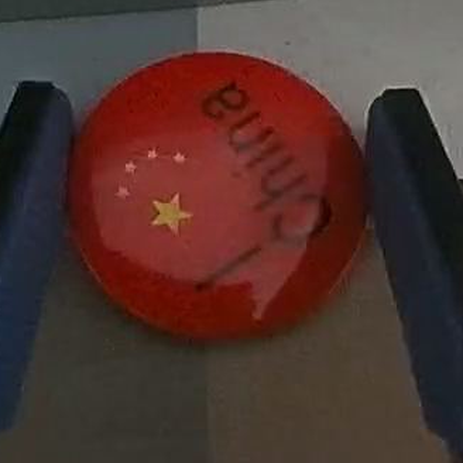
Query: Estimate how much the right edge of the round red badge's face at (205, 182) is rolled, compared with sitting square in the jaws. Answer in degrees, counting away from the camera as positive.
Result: -3
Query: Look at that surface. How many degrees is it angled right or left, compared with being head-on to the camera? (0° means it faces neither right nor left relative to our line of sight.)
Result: 3° left.
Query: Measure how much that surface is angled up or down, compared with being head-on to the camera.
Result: 17° up.
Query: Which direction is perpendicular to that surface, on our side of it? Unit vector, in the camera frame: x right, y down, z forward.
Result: (-0.02, -0.23, -0.97)
